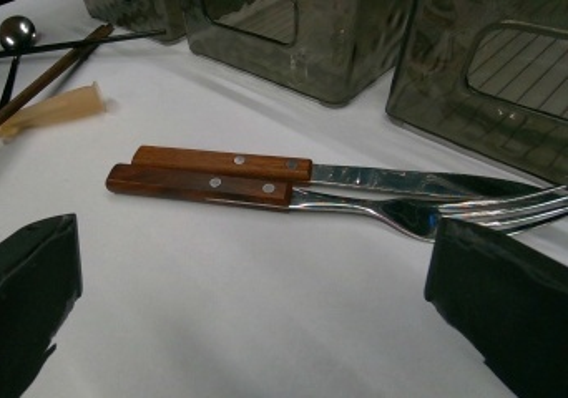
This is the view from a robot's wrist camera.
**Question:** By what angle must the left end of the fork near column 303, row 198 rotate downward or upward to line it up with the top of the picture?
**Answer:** Turn it 7 degrees down

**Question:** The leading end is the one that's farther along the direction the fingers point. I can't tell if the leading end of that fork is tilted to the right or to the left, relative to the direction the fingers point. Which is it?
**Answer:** Left

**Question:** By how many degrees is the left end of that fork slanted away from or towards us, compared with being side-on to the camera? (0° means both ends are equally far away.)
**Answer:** 1 degree away

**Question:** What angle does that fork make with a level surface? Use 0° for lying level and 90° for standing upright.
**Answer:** 2 degrees

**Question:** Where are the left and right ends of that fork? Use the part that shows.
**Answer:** column 107, row 175 and column 564, row 230

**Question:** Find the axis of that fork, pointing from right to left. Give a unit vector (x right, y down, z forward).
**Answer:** x=-0.99, y=-0.12, z=0.06

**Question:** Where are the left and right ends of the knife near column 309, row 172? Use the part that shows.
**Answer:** column 132, row 153 and column 538, row 196

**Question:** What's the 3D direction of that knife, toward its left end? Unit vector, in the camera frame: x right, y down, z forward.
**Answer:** x=-0.99, y=-0.13, z=0.05

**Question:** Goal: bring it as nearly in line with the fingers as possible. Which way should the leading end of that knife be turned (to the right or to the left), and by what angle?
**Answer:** Turn it 74 degrees right

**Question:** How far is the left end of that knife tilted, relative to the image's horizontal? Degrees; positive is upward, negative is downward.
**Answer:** 6

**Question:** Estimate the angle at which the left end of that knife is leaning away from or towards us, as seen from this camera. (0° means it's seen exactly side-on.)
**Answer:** 0 degrees

